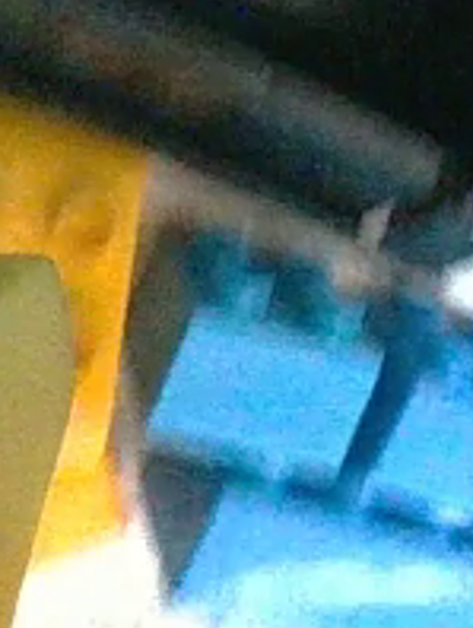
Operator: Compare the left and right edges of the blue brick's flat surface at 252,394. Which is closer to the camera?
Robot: The left edge.
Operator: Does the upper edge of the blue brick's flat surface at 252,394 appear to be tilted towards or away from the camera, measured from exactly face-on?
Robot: Towards the camera.
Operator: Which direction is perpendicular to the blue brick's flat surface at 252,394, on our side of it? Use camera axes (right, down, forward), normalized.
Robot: [0.21, 0.39, -0.90]
